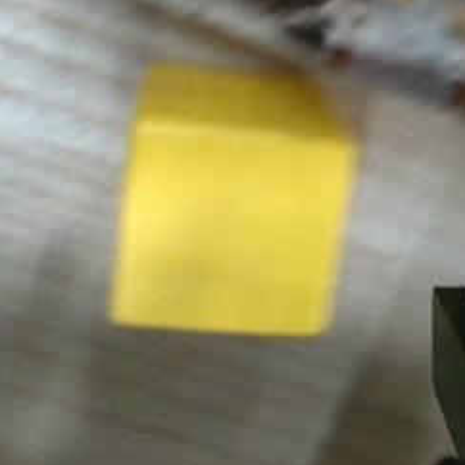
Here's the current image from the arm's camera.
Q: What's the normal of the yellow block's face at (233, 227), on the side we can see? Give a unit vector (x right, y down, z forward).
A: (0.01, 0.46, -0.89)
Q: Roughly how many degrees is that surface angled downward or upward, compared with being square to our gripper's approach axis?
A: 6 degrees down
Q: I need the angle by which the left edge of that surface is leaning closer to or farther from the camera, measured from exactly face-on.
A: 1 degree closer
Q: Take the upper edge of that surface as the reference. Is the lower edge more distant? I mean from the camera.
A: Yes
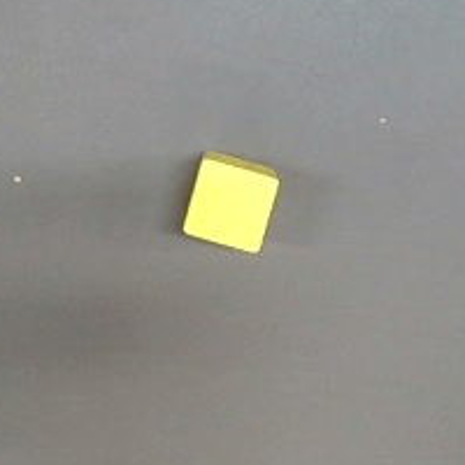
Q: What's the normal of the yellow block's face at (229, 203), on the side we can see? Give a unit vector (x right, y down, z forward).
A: (-0.12, 0.12, -0.98)
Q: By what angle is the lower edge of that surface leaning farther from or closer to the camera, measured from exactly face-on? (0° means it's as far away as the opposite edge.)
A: 5 degrees farther
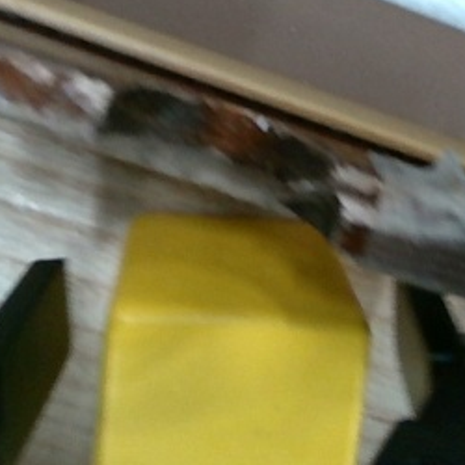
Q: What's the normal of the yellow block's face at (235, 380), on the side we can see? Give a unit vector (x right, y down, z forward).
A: (0.03, 0.36, -0.93)
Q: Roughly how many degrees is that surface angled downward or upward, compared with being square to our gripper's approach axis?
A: 2 degrees up
